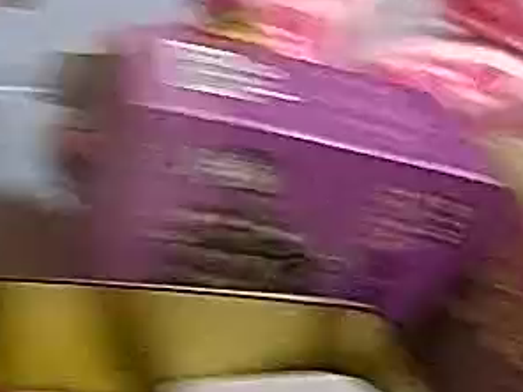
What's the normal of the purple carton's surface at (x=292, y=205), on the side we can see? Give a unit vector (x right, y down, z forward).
[0.19, 0.48, -0.86]
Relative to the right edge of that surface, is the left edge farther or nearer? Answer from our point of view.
Nearer
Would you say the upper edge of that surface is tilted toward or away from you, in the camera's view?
Toward
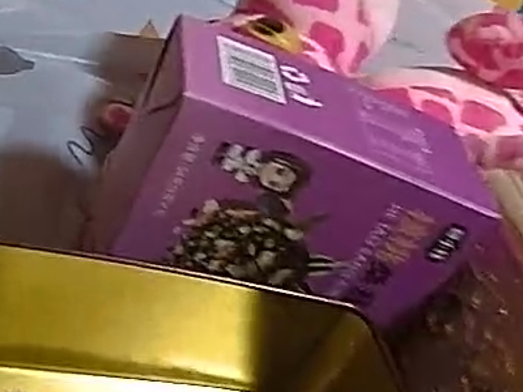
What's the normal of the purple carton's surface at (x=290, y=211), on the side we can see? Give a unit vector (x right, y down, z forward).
[0.12, 0.56, -0.82]
